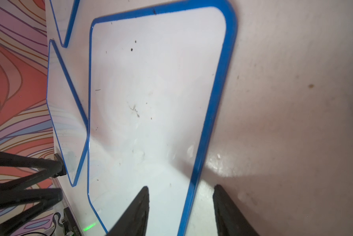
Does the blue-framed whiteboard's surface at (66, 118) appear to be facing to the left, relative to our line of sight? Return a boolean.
true

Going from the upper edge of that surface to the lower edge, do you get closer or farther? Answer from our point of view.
farther

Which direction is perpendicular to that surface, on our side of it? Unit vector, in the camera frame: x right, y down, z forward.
[-0.64, 0.09, -0.76]

